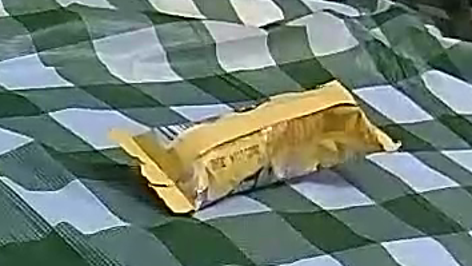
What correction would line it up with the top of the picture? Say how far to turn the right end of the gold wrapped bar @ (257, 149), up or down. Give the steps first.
Ends: right (387, 110); left (126, 191)
Result: turn it down by 17 degrees
